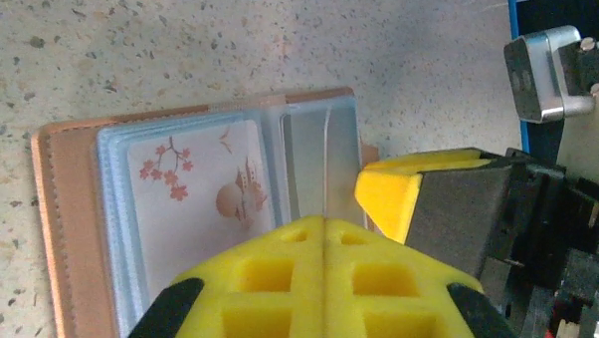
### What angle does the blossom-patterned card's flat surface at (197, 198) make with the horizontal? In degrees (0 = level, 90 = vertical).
0°

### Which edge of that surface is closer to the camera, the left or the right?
left

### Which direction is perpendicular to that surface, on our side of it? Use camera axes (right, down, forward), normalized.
[0.72, 0.03, -0.69]

